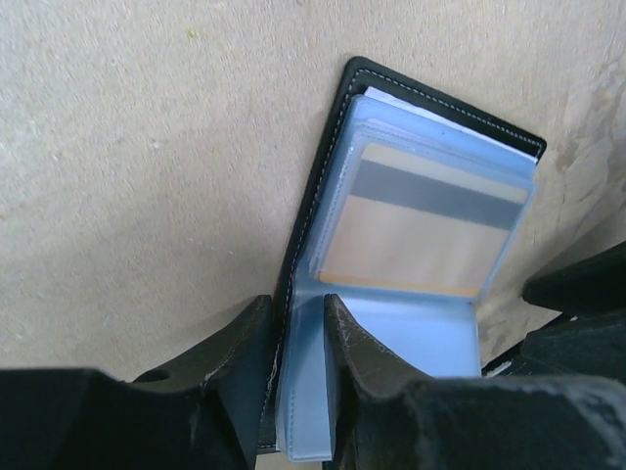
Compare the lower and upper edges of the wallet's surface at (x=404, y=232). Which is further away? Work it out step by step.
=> Normal (right, down, forward): (0.32, 0.39, -0.86)
Result: The lower edge
